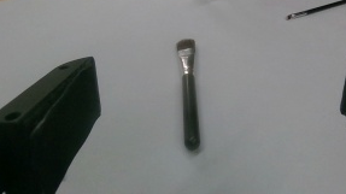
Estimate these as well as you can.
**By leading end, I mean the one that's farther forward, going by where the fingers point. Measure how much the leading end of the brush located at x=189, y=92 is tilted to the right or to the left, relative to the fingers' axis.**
left by 4 degrees

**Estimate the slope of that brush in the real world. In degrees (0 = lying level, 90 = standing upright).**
2 degrees

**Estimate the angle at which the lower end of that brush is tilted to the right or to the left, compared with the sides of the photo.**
right by 4 degrees

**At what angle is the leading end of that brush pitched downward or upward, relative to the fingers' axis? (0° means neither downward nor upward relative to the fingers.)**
up by 17 degrees

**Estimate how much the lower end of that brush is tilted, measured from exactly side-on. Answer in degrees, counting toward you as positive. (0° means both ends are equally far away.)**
49

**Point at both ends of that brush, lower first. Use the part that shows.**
x=193, y=150 and x=186, y=39

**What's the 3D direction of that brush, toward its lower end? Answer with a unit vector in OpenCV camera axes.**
[0.00, 0.70, -0.71]

